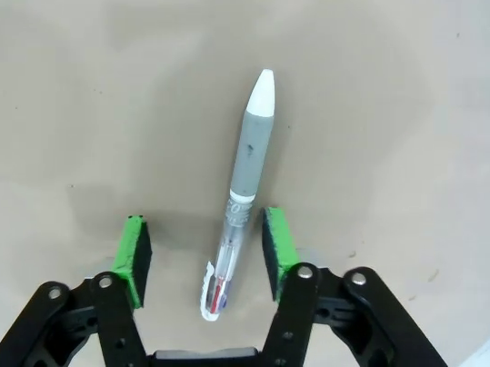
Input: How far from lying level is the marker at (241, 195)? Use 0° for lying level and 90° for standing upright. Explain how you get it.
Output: Ends: upper (269, 70); lower (209, 320)
Axis, lower to upper (right, down, forward): x=0.19, y=-0.83, z=-0.53
Up: x=0.08, y=0.53, z=-0.84
Result: 1°
